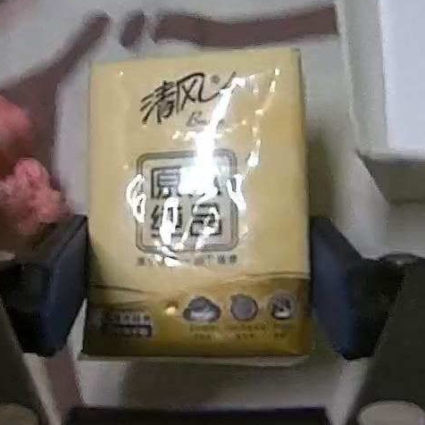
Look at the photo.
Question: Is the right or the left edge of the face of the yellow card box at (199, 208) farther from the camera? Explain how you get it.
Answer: Normal (right, down, forward): [-0.19, -0.16, -0.97]
Result: the left edge

